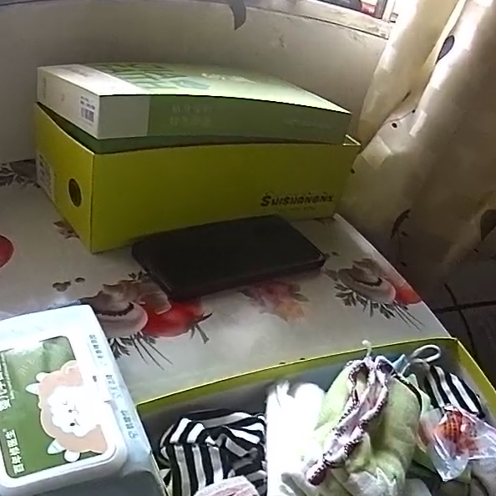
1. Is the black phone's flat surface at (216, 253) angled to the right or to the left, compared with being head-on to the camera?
Right
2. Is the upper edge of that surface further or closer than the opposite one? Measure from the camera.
Further
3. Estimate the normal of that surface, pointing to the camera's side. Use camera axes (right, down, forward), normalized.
[0.23, -0.79, -0.57]
